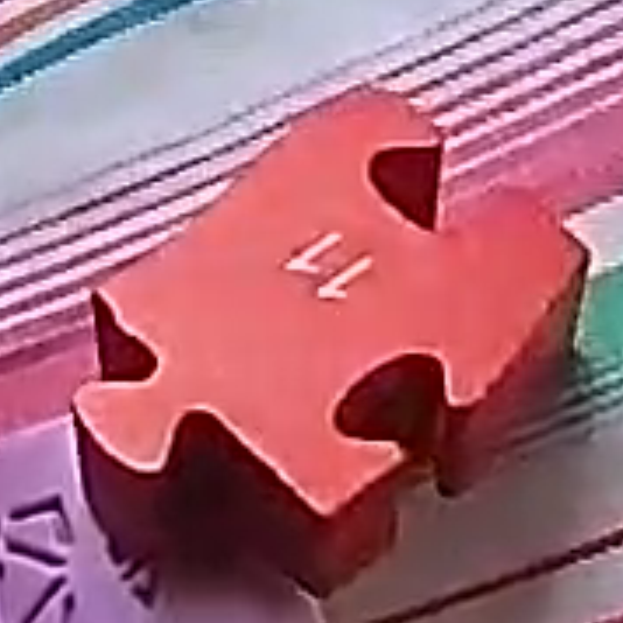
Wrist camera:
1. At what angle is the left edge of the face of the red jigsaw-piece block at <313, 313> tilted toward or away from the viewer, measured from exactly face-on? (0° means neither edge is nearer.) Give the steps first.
Normal (right, down, forward): [0.08, -0.58, -0.81]
Result: Toward the viewer by 6 degrees
